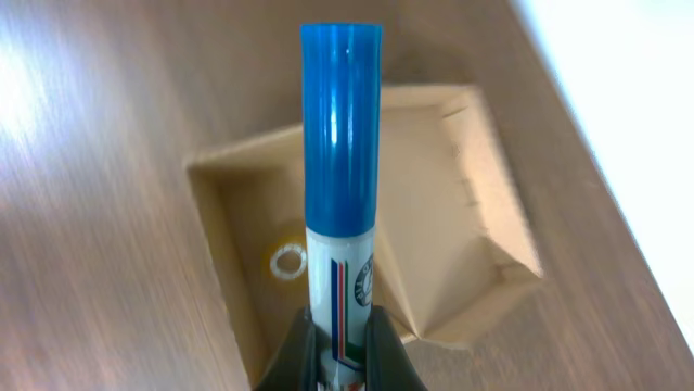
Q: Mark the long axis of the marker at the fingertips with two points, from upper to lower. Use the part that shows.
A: (342, 24) and (341, 389)
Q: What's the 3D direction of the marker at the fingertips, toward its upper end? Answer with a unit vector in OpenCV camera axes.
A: x=0.01, y=-0.94, z=-0.33
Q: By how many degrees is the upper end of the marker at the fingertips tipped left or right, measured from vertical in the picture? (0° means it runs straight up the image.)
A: 0°
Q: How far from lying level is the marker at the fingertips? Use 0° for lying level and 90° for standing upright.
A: 26°
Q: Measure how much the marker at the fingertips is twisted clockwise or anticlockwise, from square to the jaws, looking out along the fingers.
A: 0°
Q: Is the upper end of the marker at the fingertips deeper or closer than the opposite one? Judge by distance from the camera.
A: Closer
